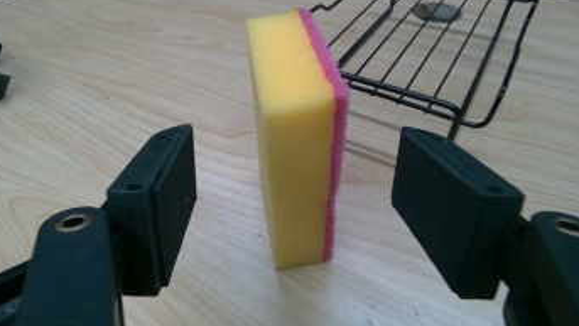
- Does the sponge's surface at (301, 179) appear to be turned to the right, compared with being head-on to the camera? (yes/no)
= Yes.
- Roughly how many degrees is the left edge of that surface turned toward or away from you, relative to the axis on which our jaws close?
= Toward by 6°.
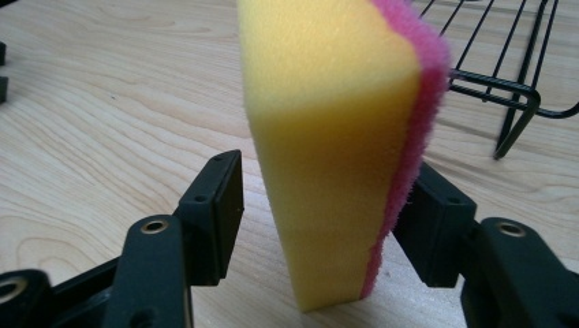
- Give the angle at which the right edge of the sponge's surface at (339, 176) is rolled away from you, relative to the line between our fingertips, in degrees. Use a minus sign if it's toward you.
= 6
